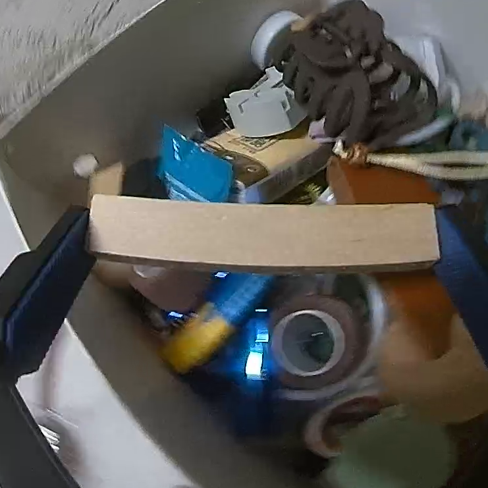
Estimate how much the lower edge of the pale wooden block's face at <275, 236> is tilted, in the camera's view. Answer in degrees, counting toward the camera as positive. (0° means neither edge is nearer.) 11
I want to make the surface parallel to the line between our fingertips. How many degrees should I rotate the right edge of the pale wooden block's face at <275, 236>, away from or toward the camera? Turn it away from the camera by 2°
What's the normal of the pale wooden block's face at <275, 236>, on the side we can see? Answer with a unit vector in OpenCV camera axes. x=-0.05, y=-0.17, z=-0.98
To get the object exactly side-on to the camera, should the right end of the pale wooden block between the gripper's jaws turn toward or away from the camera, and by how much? Turn it away from the camera by 1°
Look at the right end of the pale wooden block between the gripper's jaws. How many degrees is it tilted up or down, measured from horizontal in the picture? Down by 2°
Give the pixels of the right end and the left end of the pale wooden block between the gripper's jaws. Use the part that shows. <438, 236> and <89, 224>
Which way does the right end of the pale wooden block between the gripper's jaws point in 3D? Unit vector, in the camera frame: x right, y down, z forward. x=1.00, y=0.04, z=-0.06
